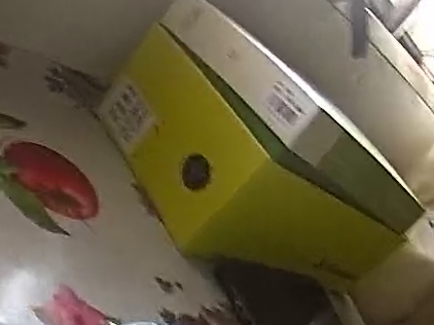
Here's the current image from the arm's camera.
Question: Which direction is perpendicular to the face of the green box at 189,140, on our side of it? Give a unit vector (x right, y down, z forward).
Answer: x=-0.58, y=-0.19, z=-0.79

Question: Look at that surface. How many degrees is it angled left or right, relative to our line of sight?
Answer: 39° left

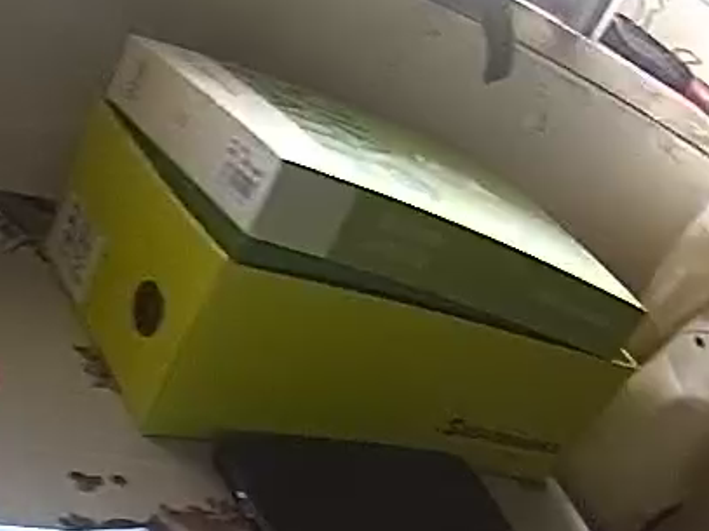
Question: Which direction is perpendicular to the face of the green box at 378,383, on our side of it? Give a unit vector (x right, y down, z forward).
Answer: x=0.44, y=0.60, z=-0.67

